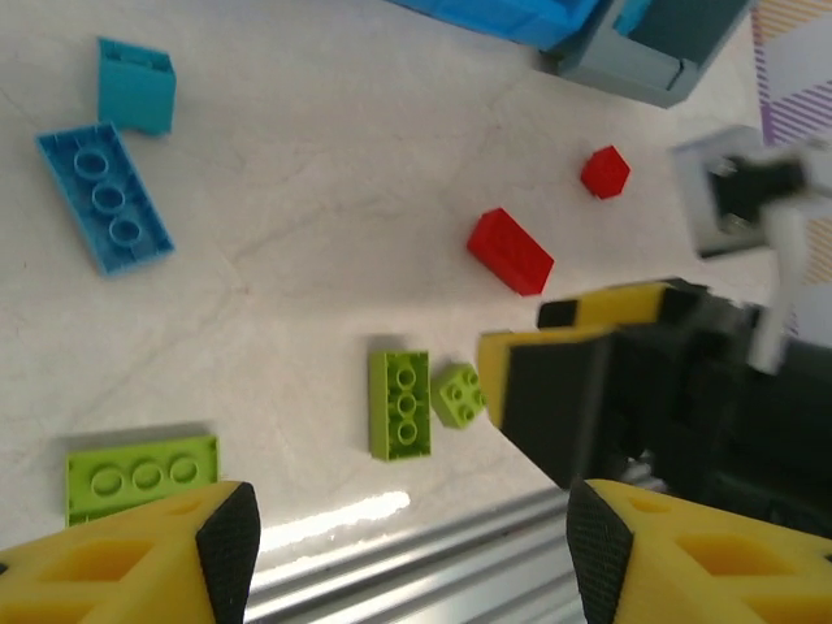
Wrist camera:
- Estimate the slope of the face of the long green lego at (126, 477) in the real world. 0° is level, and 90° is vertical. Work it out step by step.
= Normal (right, down, forward): (0.58, -0.08, -0.81)
Up: (0.56, -0.08, -0.83)
Result: 2°
